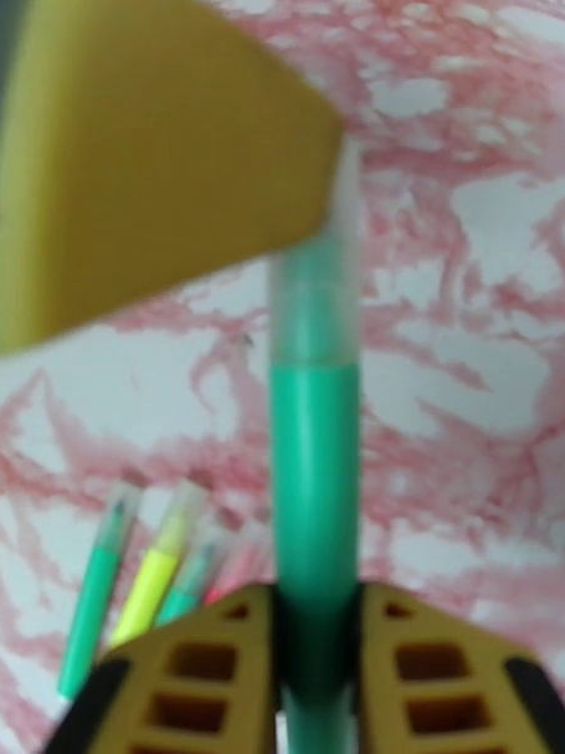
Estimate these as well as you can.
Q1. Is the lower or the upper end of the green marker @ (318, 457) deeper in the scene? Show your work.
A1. Ends: upper (322, 150); lower (314, 753)
Axis, lower to upper (right, down, forward): x=0.01, y=-1.00, z=-0.07
Result: the lower end

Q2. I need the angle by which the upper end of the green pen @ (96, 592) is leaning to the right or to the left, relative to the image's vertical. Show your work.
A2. Ends: upper (129, 483); lower (69, 698)
Result: 16 degrees to the right

